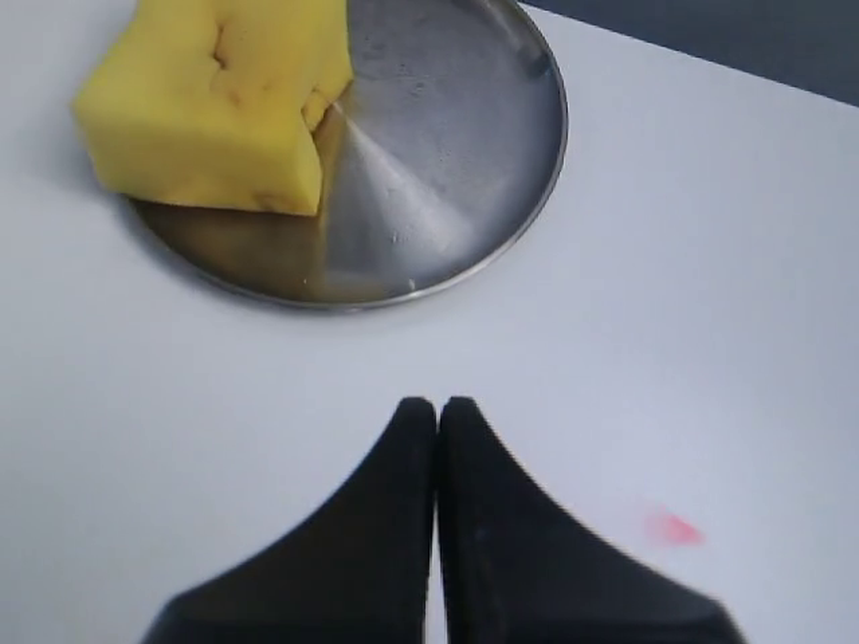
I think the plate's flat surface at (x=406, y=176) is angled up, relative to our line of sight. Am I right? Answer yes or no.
yes

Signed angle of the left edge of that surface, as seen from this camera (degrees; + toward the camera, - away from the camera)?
3

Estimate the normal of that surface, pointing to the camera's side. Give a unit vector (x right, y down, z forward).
(0.07, -0.36, -0.93)

